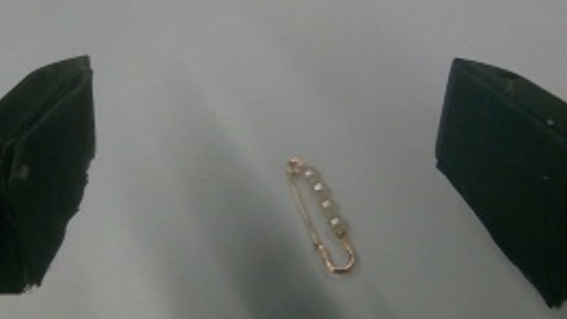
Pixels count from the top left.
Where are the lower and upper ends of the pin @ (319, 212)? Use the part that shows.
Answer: (346, 271) and (294, 158)
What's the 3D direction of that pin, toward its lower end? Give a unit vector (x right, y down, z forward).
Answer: [0.36, 0.83, -0.42]
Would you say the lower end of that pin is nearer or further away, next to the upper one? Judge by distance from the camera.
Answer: nearer
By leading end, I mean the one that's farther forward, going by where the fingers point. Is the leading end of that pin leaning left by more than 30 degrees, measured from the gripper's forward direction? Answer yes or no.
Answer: no
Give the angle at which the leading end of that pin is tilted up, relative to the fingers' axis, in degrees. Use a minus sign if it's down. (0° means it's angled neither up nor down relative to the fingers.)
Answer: 31
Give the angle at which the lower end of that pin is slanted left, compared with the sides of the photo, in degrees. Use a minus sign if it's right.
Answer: -24
